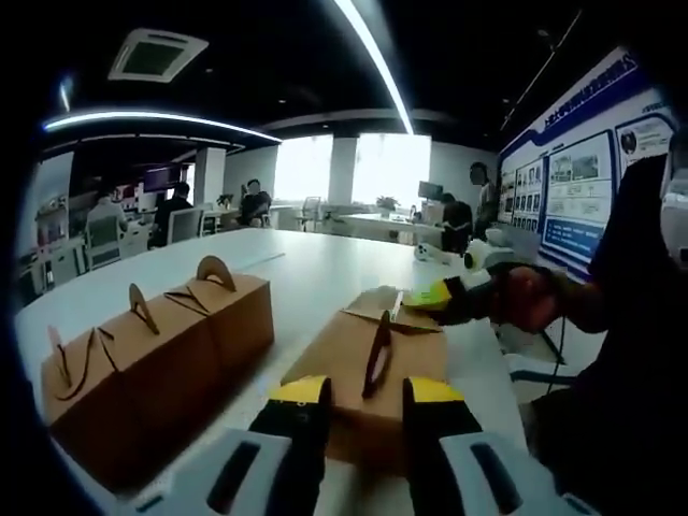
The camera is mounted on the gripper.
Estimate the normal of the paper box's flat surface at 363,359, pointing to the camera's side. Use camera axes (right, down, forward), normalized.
x=0.04, y=-0.96, z=-0.27
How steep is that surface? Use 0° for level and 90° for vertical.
2°
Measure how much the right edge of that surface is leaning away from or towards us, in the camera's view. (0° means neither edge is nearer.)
away by 6°
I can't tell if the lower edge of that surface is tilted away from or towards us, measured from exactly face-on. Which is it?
towards
